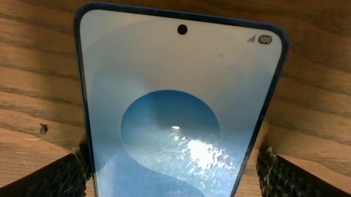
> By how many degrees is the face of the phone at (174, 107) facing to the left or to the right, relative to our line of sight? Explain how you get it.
Normal (right, down, forward): [-0.03, 0.41, -0.91]
Result: left by 2°
